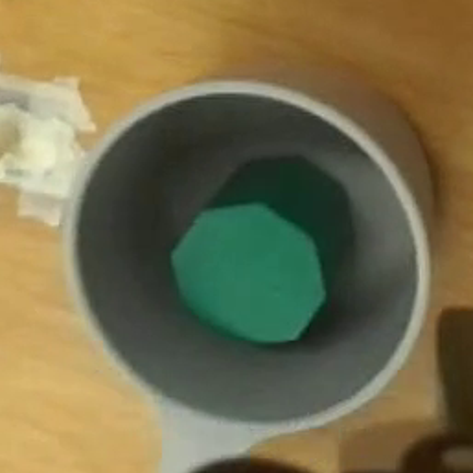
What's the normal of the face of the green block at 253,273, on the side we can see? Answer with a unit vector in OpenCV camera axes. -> x=-0.29, y=0.41, z=-0.86
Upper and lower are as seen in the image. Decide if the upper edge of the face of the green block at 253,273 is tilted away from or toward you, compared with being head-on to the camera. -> Toward.
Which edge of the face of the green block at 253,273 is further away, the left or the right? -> Left.
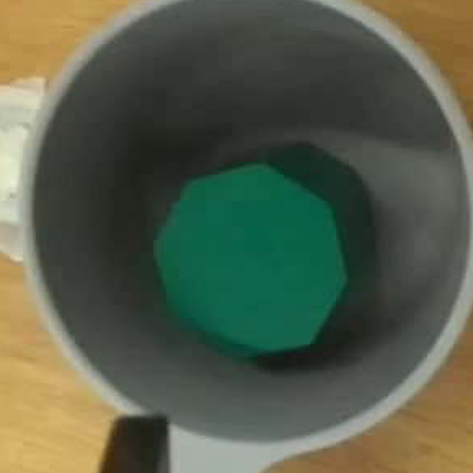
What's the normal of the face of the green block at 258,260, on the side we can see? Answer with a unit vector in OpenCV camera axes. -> x=-0.25, y=0.22, z=-0.94
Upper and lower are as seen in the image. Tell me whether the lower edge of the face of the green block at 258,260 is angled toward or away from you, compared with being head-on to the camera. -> Away.
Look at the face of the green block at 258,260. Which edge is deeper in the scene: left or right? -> Left.
